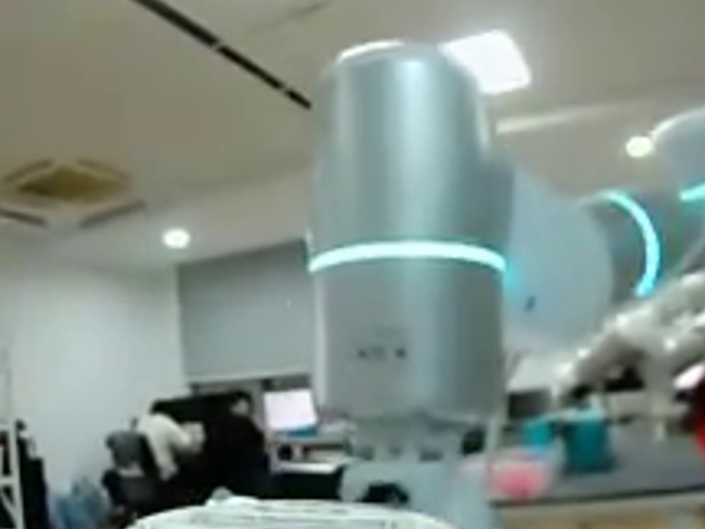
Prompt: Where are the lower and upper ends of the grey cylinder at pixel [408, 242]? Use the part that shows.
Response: [411, 441] and [399, 44]

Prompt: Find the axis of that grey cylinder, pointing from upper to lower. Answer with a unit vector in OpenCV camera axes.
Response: (0.01, 0.99, -0.17)

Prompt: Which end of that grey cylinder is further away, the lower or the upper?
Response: upper

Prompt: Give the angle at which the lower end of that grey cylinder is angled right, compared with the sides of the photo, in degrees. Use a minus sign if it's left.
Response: 2

